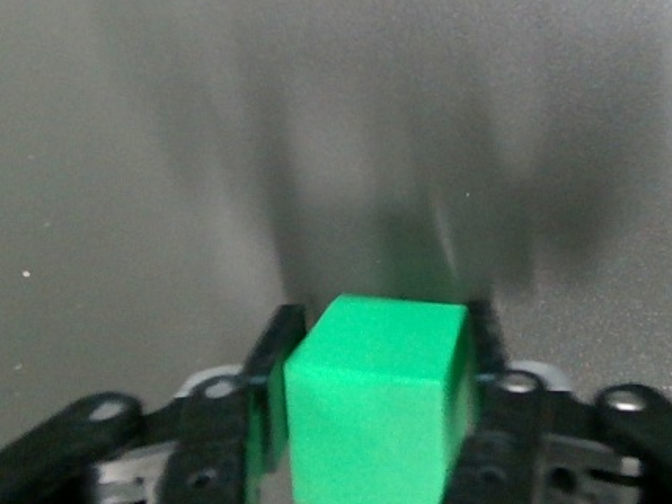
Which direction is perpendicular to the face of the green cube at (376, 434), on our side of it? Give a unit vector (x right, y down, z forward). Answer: (-0.30, 0.29, -0.91)
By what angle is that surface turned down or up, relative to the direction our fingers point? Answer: down by 1 degree
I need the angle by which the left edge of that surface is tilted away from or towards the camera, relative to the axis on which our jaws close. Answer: away from the camera by 10 degrees
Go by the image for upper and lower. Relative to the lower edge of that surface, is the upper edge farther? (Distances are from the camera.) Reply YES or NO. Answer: NO
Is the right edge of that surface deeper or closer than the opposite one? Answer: closer
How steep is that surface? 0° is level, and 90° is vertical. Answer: 7 degrees
